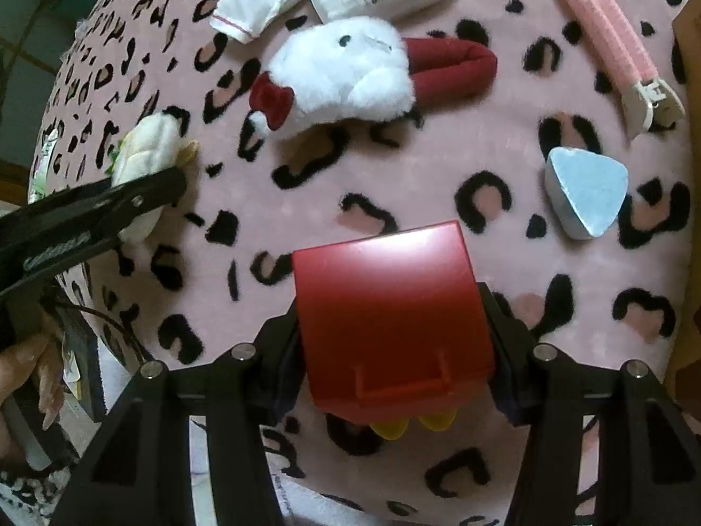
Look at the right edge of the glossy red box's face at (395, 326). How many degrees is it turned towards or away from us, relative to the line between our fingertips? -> 3 deg towards us.
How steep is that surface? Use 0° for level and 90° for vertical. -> 18 deg.
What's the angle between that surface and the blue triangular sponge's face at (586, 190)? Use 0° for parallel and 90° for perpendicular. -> 2 deg.
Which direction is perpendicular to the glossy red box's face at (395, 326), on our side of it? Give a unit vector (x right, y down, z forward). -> [-0.17, -0.21, -0.96]
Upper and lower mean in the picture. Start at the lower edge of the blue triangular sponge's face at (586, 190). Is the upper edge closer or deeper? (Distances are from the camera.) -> Deeper.
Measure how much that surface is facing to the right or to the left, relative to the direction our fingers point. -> 6 deg to the left.
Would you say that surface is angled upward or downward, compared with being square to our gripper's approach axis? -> Upward.
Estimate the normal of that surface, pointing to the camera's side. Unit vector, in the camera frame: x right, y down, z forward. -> [-0.20, -0.19, -0.96]
